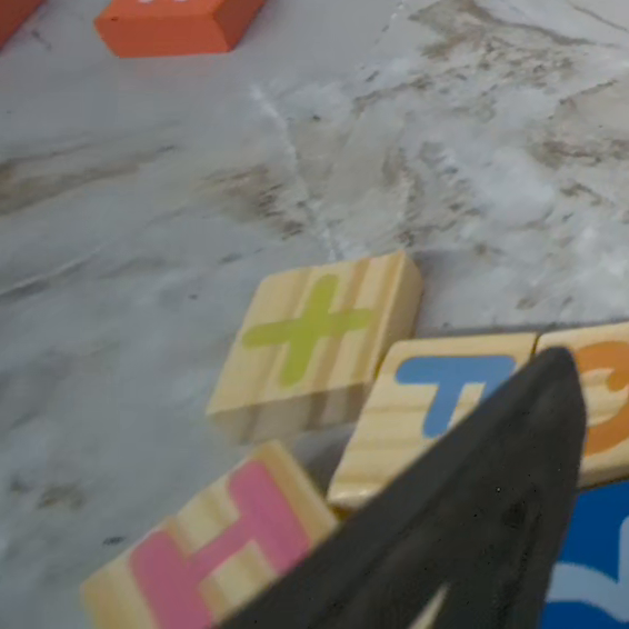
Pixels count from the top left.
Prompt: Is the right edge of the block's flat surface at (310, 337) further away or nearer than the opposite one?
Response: Nearer

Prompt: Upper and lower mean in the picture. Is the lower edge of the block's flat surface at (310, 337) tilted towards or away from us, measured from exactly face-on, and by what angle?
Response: 33 deg towards us

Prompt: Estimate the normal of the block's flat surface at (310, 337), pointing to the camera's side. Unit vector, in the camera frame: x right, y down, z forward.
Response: (-0.36, -0.53, -0.77)

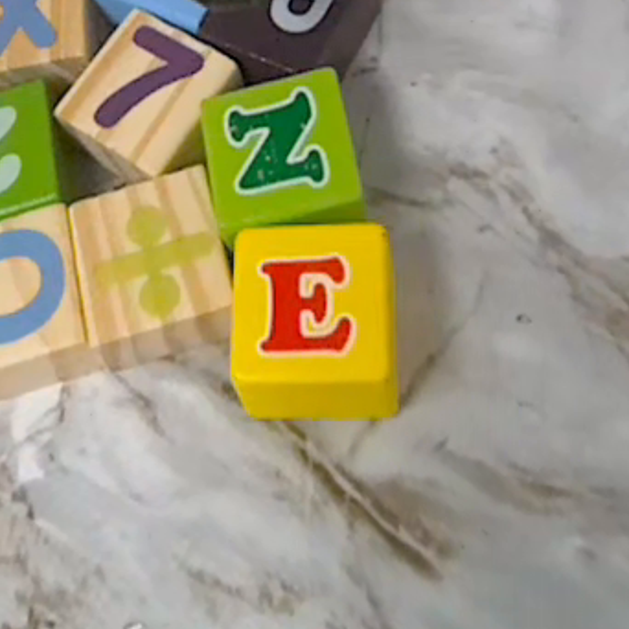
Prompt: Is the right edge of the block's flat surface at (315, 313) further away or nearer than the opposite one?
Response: Nearer

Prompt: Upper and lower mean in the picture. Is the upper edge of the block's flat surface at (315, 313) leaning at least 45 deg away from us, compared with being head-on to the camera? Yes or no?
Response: No

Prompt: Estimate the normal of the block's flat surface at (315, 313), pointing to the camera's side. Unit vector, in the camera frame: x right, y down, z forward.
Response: (-0.14, -0.37, -0.92)

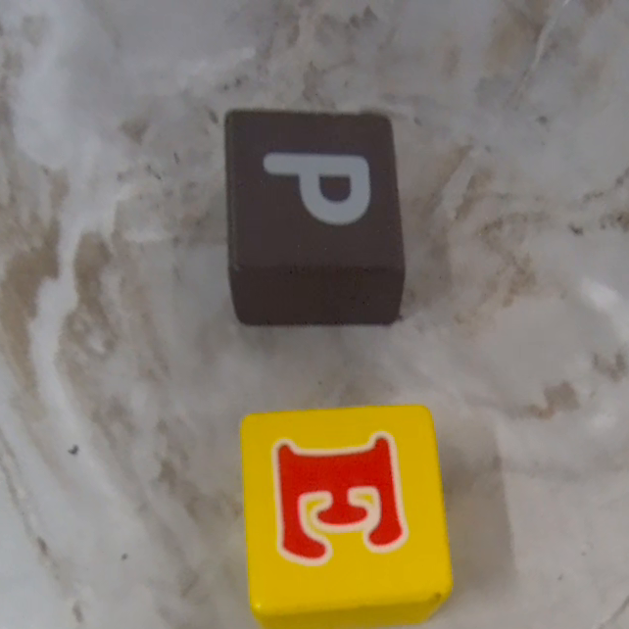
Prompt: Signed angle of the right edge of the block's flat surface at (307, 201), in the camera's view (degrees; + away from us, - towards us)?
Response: 0

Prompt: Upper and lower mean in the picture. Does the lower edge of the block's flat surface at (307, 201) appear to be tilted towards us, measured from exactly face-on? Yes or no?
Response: Yes

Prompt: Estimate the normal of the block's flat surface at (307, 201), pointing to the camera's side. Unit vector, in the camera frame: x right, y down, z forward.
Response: (0.01, -0.56, -0.83)

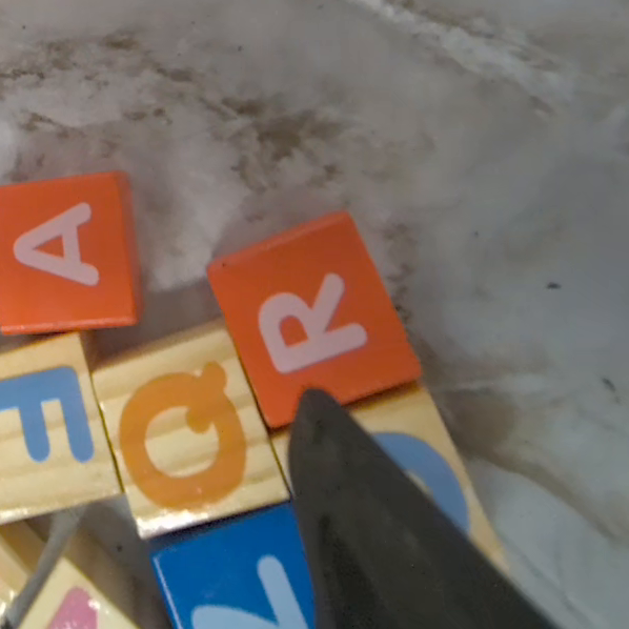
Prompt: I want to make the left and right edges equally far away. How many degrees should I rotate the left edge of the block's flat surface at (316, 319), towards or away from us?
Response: Turn it 5 deg away from us

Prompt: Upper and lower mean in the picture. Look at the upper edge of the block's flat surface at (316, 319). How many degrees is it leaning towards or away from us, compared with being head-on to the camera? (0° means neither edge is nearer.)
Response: 8 deg towards us

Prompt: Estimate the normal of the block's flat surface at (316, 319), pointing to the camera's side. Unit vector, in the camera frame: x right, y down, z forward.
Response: (0.08, 0.13, -0.99)

